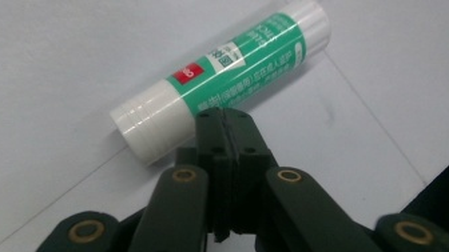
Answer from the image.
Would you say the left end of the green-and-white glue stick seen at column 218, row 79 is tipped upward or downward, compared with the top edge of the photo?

Down.

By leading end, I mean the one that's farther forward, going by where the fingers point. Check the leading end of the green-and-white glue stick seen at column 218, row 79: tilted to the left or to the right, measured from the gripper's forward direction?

Right.

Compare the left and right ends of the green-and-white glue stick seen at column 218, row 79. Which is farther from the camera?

Right.

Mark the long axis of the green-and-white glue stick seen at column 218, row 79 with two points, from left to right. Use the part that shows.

column 124, row 137 and column 326, row 14

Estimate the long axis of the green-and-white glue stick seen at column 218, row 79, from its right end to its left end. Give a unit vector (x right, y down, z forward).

x=-0.81, y=0.52, z=-0.28

